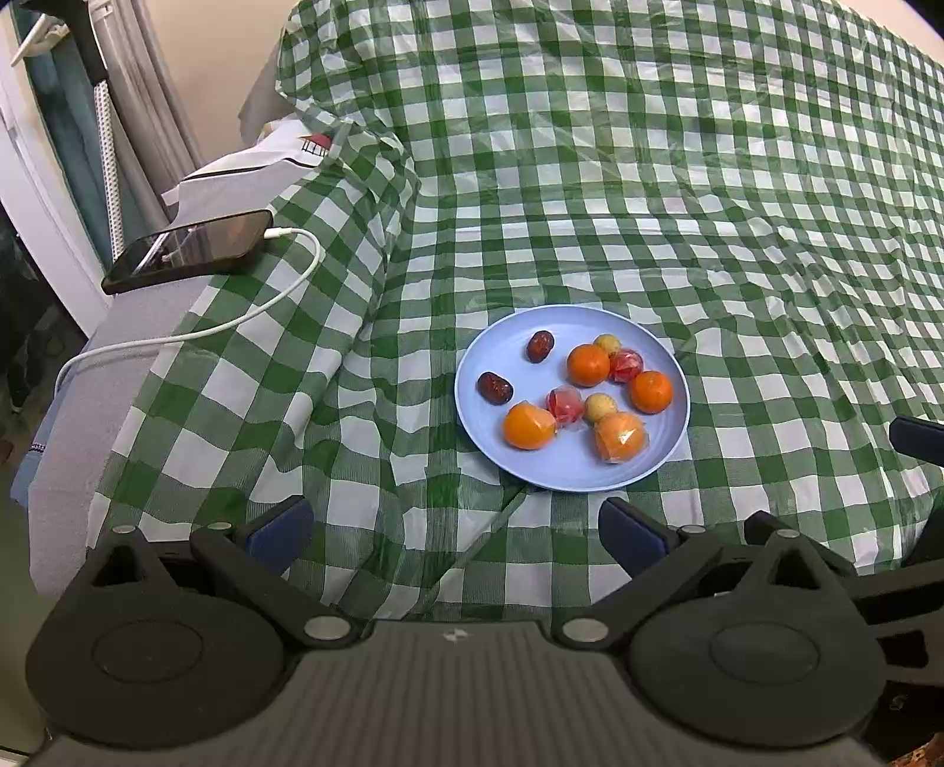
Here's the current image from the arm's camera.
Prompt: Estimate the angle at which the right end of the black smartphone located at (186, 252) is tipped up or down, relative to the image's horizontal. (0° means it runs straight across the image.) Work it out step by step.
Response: Ends: right (274, 232); left (100, 278)
Result: 15° up

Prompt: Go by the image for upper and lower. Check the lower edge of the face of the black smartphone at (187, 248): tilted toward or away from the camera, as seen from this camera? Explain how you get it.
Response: Normal (right, down, forward): [0.03, -0.62, -0.79]
Result: toward

